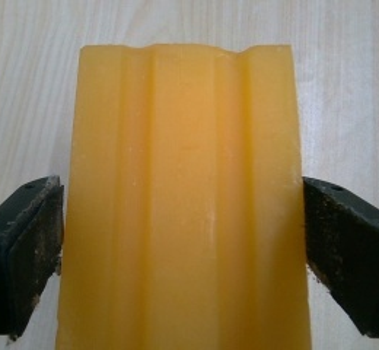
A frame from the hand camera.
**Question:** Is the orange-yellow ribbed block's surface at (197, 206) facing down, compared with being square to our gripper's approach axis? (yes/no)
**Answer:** No

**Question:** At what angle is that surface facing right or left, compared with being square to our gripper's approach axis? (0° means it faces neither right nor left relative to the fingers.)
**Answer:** 3° left

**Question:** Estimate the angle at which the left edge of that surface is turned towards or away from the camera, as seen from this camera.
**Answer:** 6° towards

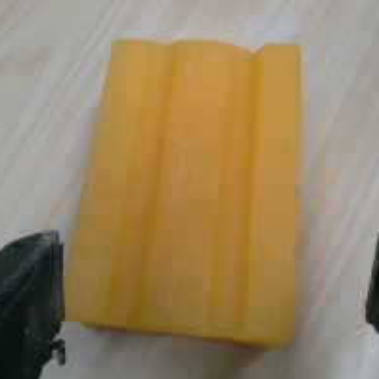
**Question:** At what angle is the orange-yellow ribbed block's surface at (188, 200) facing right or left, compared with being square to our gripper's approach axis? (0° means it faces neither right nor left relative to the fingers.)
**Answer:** 6° left

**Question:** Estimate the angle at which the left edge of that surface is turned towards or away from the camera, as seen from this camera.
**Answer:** 4° away

